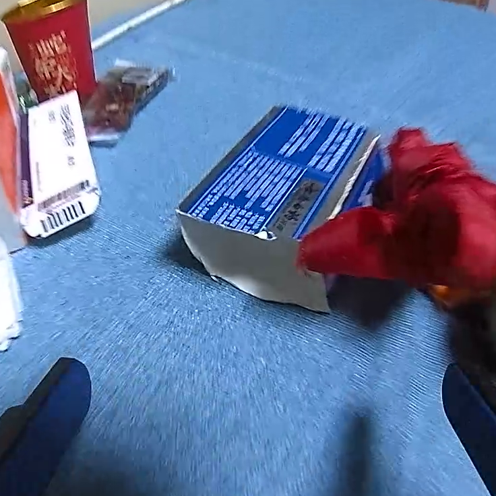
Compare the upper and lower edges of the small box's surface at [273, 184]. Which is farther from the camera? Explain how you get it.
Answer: Normal (right, down, forward): x=-0.01, y=-0.65, z=-0.76
Result: the upper edge
